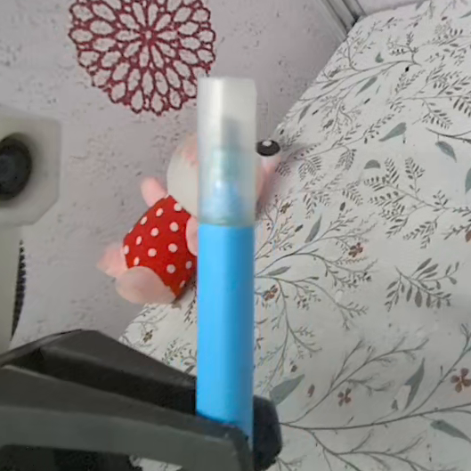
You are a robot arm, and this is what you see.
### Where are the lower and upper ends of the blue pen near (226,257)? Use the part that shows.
(222,443) and (229,78)

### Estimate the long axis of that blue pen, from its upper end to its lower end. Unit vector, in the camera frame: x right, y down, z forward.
[-0.02, 0.99, 0.15]

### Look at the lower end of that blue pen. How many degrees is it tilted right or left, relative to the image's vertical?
1° left

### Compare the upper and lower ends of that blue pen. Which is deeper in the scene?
Lower

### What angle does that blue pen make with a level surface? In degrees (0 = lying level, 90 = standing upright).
41°

